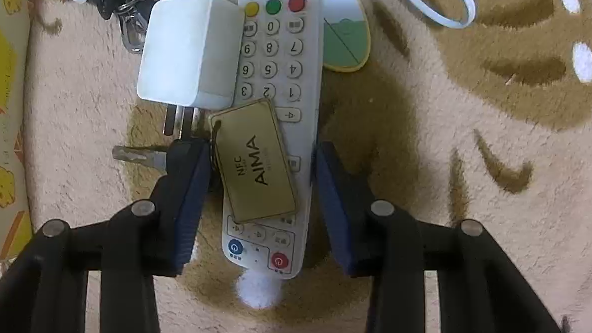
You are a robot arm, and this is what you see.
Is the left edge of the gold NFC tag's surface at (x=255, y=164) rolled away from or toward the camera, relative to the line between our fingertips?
Away.
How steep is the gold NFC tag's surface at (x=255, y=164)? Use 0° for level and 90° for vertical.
11 degrees.
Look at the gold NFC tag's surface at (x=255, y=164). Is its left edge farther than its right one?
Yes.
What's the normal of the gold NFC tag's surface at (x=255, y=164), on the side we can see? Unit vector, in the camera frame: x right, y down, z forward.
x=-0.20, y=0.13, z=-0.97
